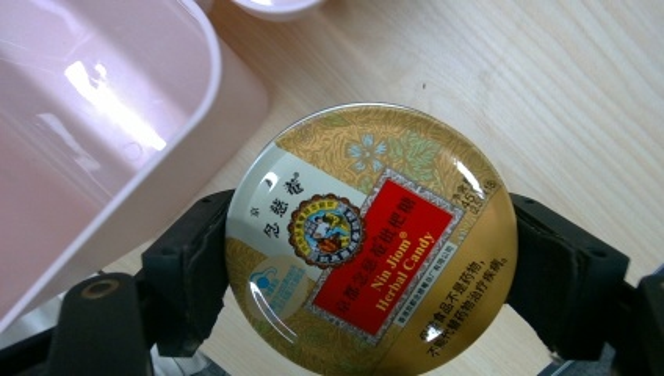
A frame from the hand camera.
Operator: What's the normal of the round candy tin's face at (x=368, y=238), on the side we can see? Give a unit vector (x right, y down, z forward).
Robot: (-0.05, 0.18, -0.98)
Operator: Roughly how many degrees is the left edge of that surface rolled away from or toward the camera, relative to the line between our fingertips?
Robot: Away from the camera by 3 degrees
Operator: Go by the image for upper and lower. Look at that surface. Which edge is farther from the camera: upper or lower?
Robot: The lower edge
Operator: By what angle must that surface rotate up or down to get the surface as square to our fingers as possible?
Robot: Turn it down by 8 degrees
